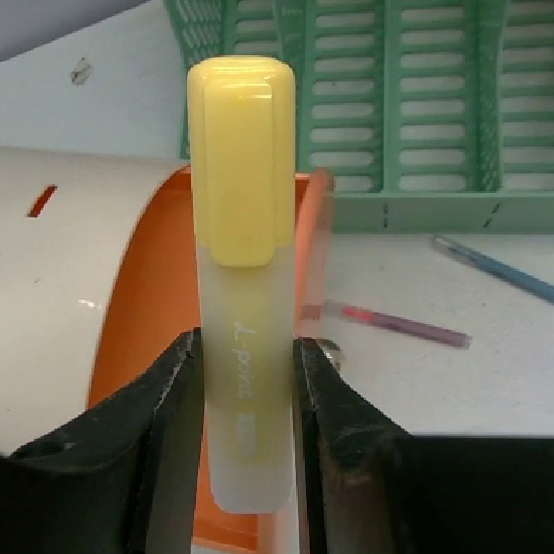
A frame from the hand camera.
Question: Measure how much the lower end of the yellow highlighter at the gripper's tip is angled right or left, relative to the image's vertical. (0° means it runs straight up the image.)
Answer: right by 2°

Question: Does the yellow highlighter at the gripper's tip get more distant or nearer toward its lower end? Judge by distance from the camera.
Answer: more distant

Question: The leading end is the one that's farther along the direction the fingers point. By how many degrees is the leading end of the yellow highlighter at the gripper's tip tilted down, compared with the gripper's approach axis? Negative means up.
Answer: -62

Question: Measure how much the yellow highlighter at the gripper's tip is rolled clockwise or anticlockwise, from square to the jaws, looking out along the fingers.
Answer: 0°

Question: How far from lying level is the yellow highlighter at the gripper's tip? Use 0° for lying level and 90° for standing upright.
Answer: 33°

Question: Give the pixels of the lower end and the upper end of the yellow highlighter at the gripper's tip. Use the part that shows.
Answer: 250,513 and 238,57

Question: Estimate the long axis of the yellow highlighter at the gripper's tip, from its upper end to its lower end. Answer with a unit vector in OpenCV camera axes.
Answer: x=0.00, y=0.93, z=0.37

